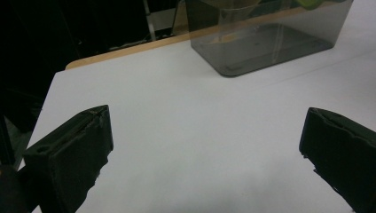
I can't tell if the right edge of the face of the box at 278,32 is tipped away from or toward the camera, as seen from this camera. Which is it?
Away
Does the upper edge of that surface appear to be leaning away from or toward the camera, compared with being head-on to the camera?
Toward
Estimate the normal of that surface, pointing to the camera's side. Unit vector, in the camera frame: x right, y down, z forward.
[0.33, 0.57, -0.75]
